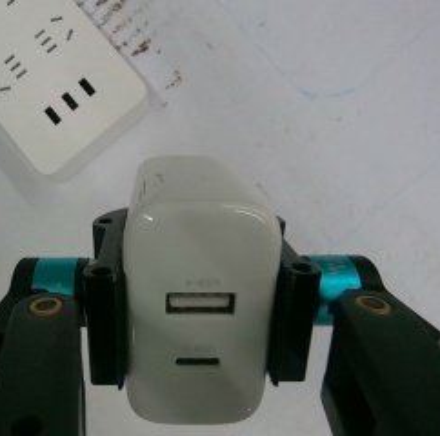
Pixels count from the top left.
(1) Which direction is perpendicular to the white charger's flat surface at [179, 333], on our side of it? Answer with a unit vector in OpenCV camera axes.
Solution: x=0.17, y=0.31, z=-0.93
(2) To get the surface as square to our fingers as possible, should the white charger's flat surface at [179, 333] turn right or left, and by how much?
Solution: Turn it 1 degree right
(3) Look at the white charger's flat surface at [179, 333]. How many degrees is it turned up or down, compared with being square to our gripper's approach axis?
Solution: 0 degrees
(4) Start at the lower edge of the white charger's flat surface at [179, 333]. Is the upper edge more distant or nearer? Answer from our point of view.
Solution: Nearer
